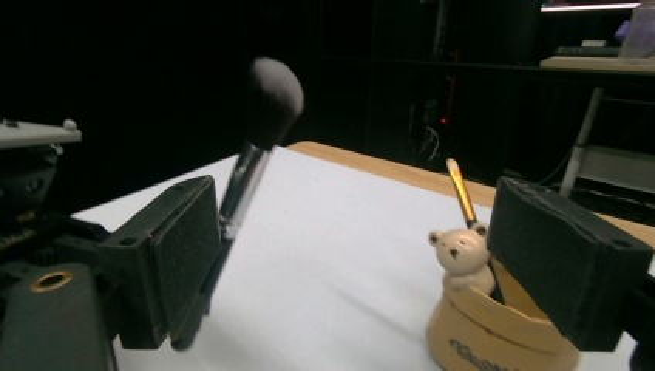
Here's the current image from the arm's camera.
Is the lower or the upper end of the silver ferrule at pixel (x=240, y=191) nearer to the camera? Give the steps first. Ends: lower (x=222, y=238); upper (x=257, y=146)
Axis, upper to lower (right, down, forward): (-0.40, 0.90, 0.19)
Result: upper
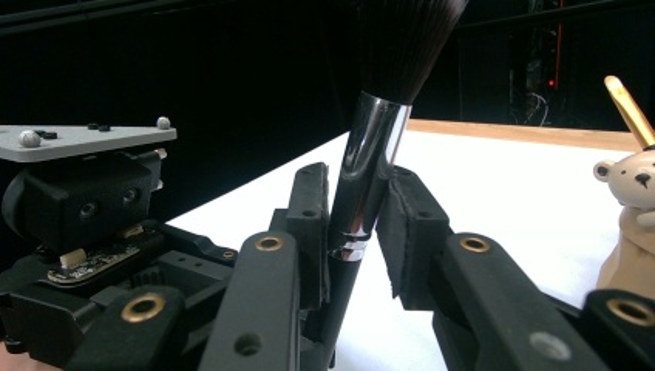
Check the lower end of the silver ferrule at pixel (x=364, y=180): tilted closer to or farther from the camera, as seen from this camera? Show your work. Ends: lower (x=341, y=259); upper (x=387, y=98)
Axis, upper to lower (right, down, forward): (-0.23, 0.91, 0.34)
Result: farther
